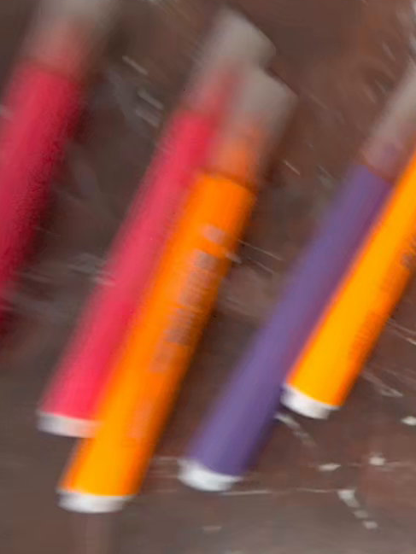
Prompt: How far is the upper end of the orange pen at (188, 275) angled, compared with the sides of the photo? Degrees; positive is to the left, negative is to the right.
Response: -23

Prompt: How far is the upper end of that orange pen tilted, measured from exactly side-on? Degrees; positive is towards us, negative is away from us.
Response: 0

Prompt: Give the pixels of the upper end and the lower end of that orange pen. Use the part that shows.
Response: (273, 74) and (88, 512)

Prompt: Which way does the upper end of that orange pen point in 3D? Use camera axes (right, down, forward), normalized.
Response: x=0.35, y=-0.94, z=0.00

